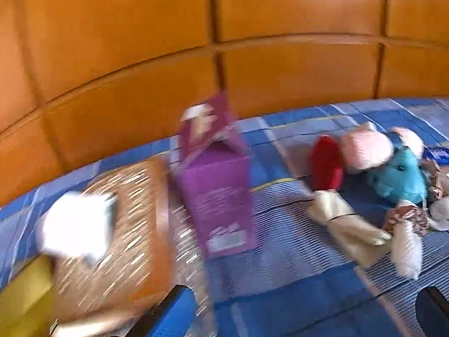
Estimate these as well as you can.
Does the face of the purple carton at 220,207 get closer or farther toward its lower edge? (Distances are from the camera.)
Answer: Farther.
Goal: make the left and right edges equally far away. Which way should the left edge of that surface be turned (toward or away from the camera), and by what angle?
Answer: Turn it 12° away from the camera.
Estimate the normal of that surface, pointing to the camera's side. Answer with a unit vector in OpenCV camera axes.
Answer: (0.16, 0.53, -0.83)
